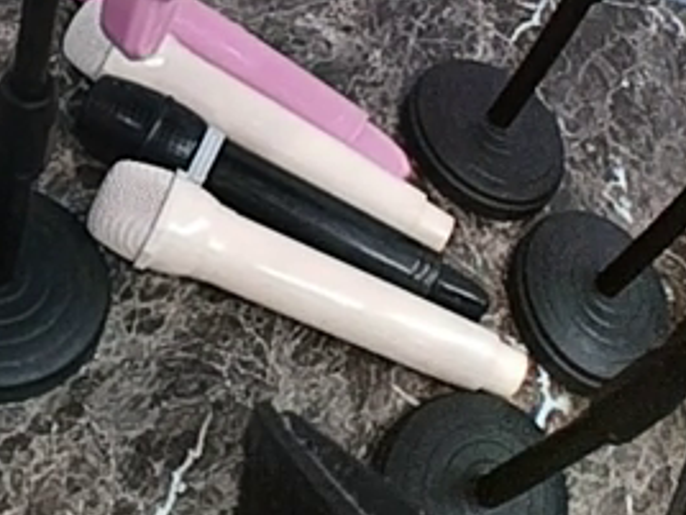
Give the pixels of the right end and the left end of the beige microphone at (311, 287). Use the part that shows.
(523, 382) and (100, 190)
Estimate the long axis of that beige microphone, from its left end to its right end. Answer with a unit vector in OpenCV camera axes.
[0.86, 0.40, 0.31]
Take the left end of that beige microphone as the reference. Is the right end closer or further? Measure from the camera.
further
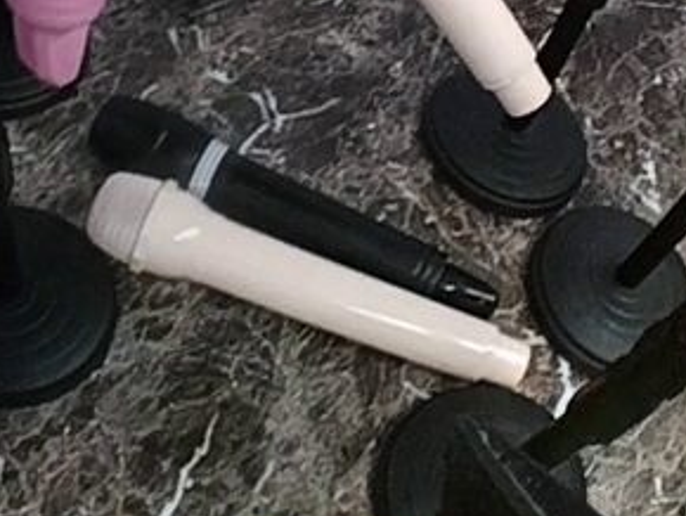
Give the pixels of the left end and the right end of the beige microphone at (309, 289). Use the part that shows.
(95, 200) and (526, 370)
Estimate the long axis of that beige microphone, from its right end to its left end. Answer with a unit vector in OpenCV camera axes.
[-0.91, -0.37, -0.17]
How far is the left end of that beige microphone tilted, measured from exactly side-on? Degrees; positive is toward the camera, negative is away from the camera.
9
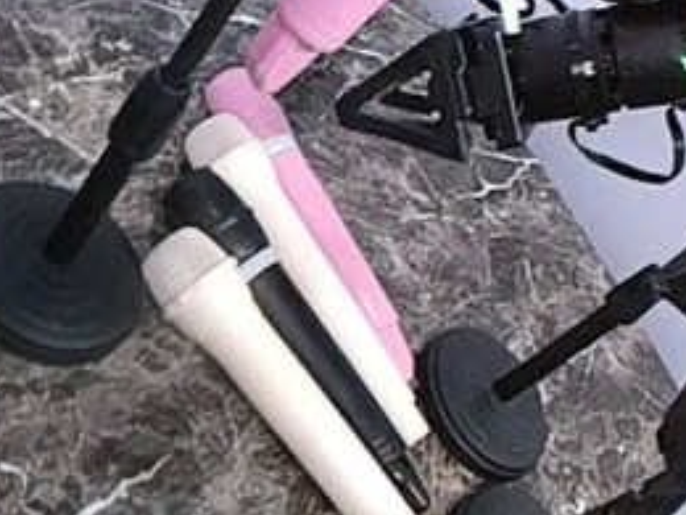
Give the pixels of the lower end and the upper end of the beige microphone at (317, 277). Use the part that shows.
(419, 440) and (210, 117)
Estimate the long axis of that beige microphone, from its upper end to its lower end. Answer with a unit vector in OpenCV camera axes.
[0.55, 0.83, -0.12]
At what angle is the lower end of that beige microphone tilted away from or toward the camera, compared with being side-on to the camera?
7 degrees toward the camera
